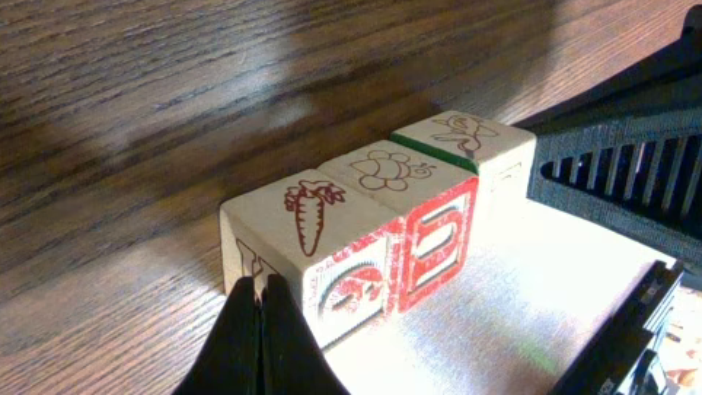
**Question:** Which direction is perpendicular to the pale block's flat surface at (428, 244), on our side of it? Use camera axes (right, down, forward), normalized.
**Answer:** (0.72, 0.38, -0.59)

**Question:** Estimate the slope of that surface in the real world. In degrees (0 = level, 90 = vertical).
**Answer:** 1 degree

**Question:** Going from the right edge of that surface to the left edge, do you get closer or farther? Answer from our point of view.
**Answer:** closer

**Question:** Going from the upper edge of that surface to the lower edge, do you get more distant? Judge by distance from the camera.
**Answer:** yes

